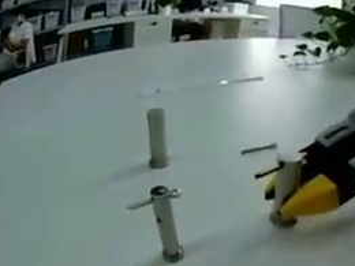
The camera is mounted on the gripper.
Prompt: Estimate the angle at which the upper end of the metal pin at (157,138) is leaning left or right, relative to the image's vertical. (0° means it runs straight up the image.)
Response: left by 4°

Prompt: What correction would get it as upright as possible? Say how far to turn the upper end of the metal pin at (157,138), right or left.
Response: turn it left by 1°

